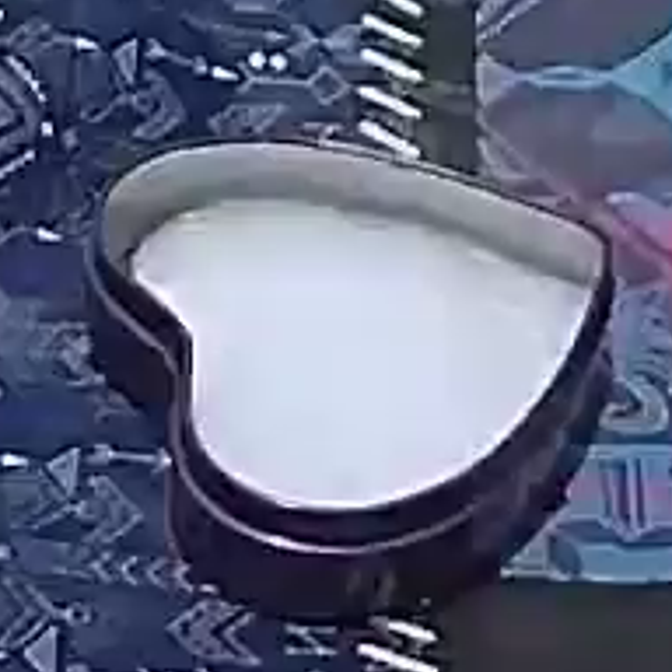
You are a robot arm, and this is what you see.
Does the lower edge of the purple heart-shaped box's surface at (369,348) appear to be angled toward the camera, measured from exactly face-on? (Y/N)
Y

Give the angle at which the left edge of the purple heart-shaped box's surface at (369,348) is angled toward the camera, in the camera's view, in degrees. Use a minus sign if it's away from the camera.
2

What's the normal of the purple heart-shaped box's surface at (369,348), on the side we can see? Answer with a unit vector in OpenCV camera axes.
x=0.02, y=-0.68, z=-0.73

